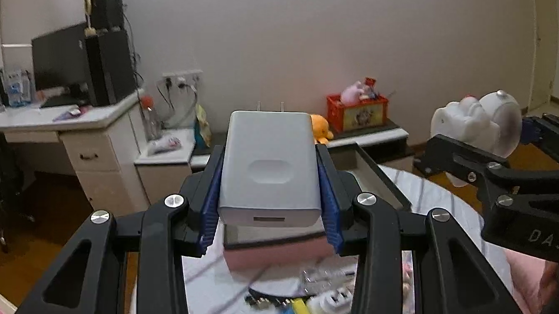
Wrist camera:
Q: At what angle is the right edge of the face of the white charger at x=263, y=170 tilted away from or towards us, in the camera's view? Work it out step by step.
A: Normal (right, down, forward): (0.00, -0.54, -0.84)
Result: Towards by 3°
